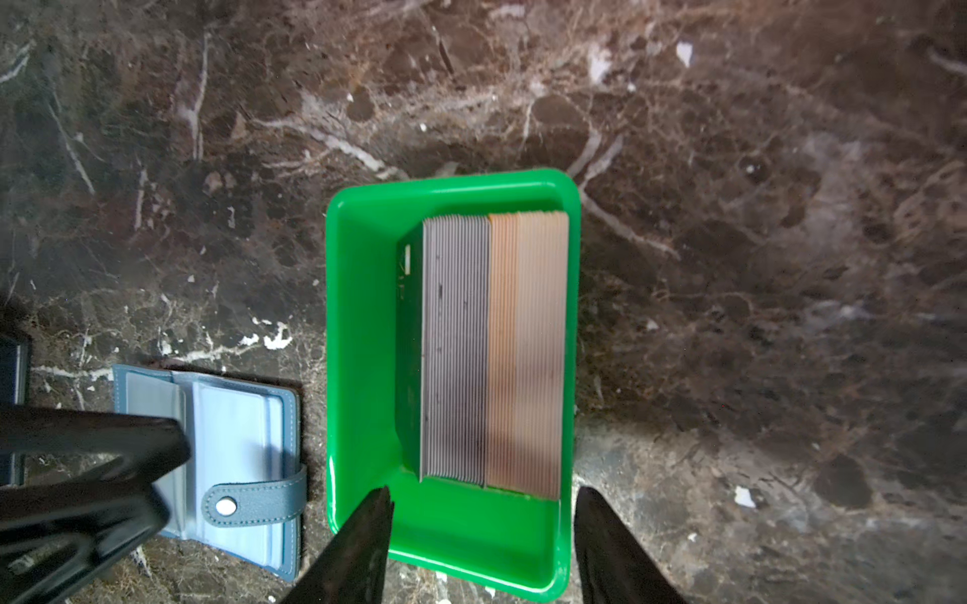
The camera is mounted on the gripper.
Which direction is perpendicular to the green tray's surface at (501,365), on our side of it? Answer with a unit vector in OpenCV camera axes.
x=-0.29, y=0.00, z=-0.96
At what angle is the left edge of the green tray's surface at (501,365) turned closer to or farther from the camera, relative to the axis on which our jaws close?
18° farther from the camera
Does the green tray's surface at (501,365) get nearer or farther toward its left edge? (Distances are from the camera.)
farther
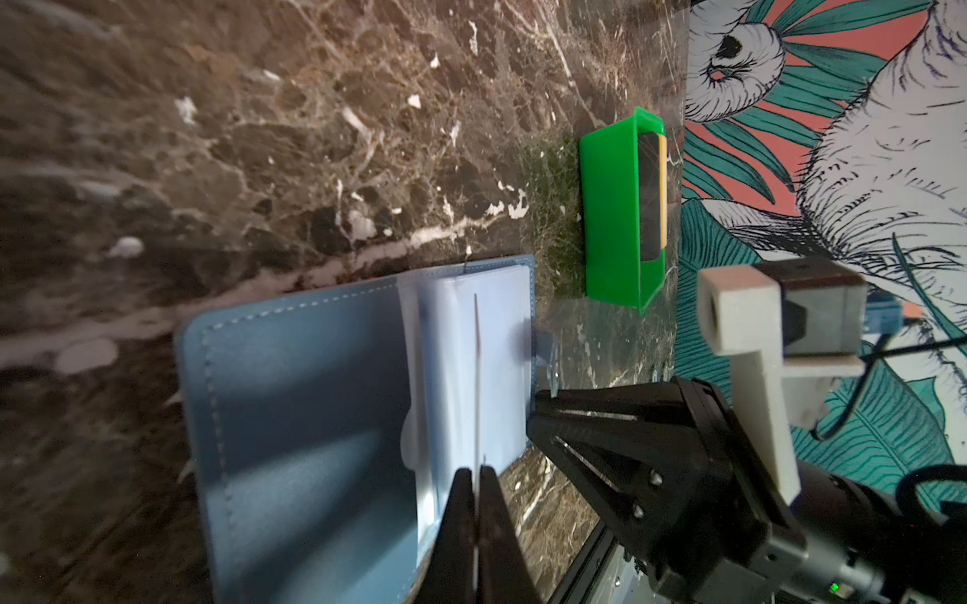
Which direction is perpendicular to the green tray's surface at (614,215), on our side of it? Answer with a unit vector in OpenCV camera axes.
x=-0.77, y=0.25, z=-0.58
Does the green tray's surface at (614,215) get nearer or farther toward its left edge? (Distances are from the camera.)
farther
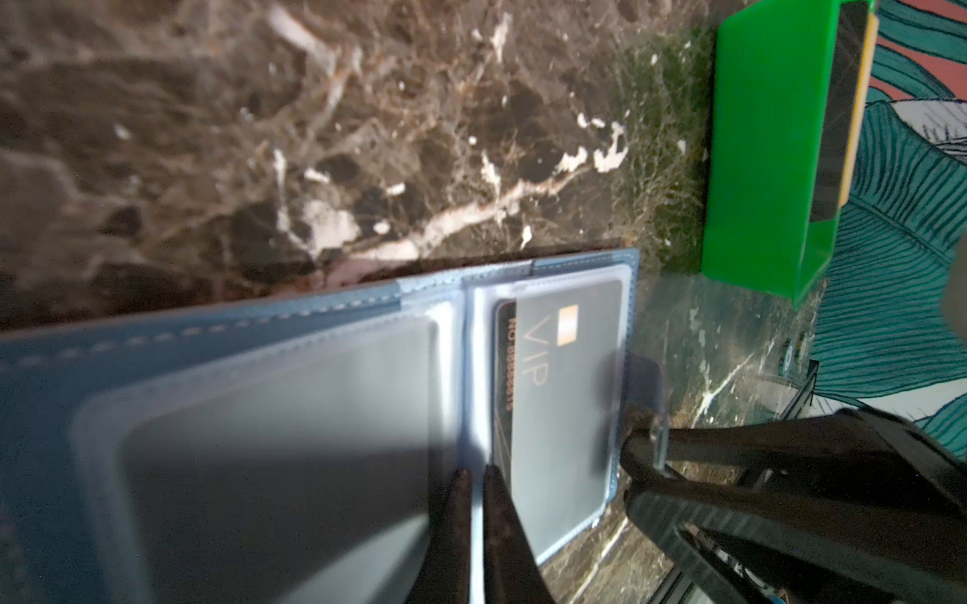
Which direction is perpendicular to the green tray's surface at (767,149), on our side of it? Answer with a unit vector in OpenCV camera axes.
x=-0.90, y=0.23, z=-0.37
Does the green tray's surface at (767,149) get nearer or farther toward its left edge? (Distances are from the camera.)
farther
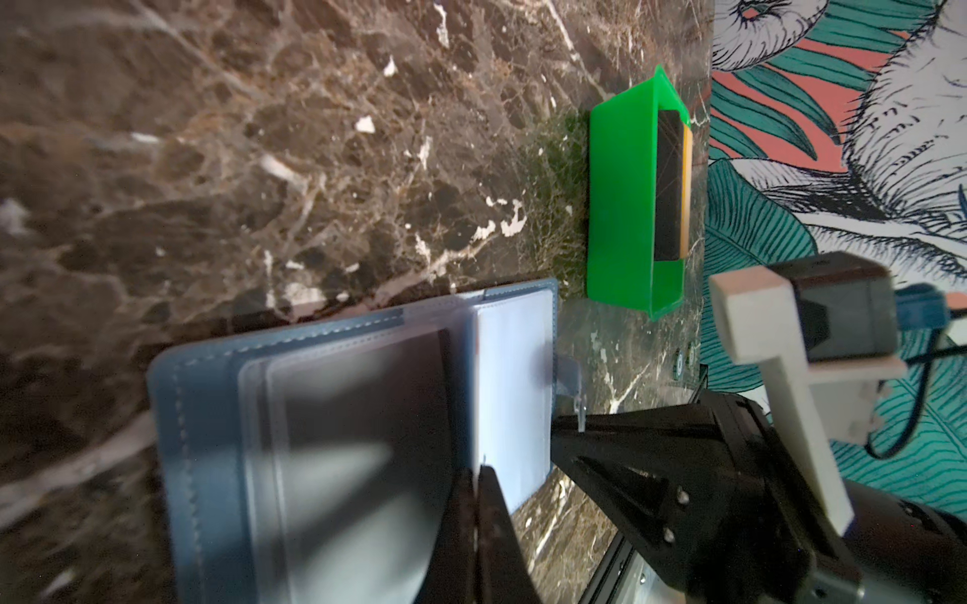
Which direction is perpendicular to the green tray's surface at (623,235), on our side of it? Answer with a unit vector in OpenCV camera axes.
x=-0.80, y=0.08, z=-0.60
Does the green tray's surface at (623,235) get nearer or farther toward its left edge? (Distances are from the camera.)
farther
